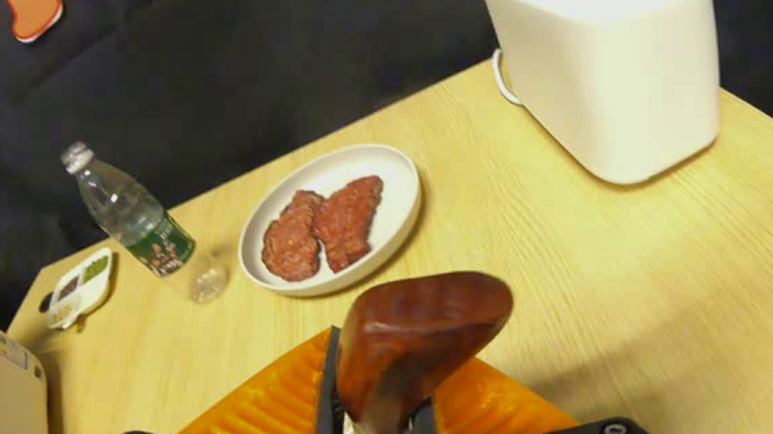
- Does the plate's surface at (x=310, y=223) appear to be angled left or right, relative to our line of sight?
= Left.
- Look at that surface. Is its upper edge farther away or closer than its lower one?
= Farther away.
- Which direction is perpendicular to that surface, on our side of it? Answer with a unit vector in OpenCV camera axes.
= [-0.41, -0.61, -0.67]
